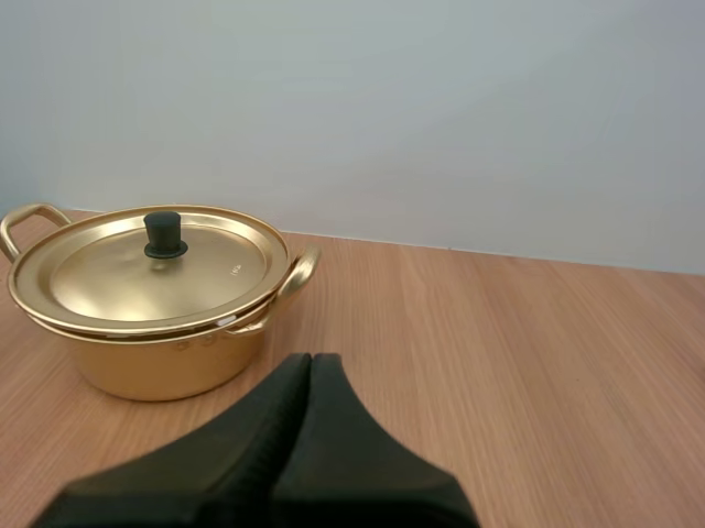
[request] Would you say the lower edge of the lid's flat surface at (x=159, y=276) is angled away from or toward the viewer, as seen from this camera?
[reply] Toward
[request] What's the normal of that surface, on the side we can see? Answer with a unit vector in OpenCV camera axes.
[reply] (0.08, -0.85, -0.51)
